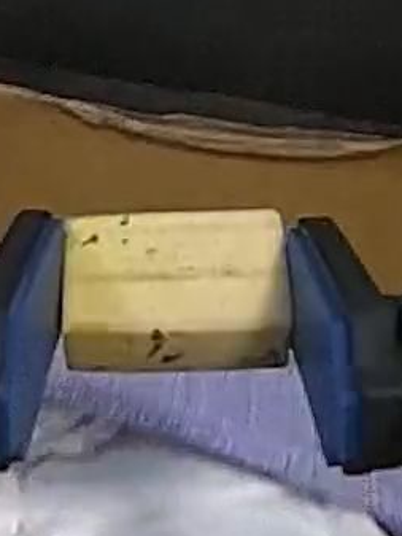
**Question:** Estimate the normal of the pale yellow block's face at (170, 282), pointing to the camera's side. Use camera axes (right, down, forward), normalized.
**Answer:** x=-0.02, y=-0.68, z=-0.73

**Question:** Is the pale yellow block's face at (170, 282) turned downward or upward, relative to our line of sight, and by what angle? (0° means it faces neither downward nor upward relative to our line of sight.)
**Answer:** 42° upward

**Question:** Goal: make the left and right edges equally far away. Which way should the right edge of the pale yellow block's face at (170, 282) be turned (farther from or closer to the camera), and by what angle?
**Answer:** Turn it 3° farther from the camera

